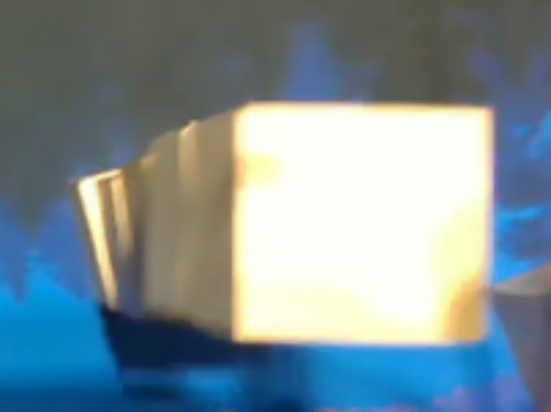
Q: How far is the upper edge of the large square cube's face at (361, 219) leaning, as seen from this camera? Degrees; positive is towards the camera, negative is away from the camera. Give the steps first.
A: Normal (right, down, forward): (0.29, 0.02, -0.96)
Result: 2
